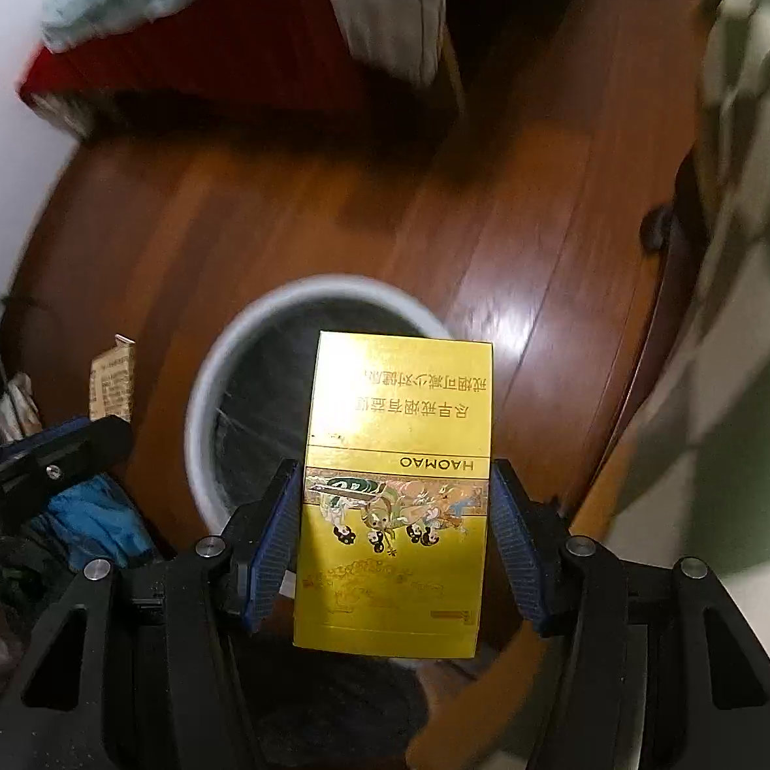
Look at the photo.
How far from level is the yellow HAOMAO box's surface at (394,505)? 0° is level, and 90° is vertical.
16 deg
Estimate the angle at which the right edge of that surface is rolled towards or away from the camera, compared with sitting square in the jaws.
towards the camera by 1 deg
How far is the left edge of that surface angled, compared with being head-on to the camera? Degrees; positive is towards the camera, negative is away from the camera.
-1
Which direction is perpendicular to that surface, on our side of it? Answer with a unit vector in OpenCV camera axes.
[-0.04, -0.24, -0.97]
